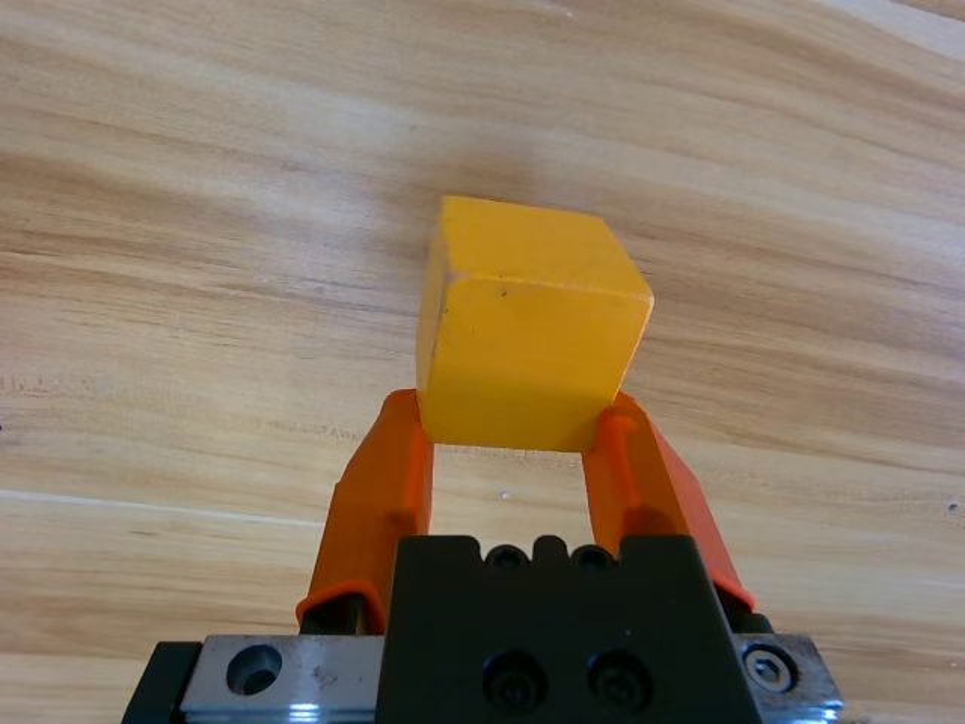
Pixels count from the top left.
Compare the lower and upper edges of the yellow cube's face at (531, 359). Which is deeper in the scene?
lower

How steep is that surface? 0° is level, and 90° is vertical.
11°

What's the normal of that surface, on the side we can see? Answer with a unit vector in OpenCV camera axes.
[0.04, 0.60, -0.80]

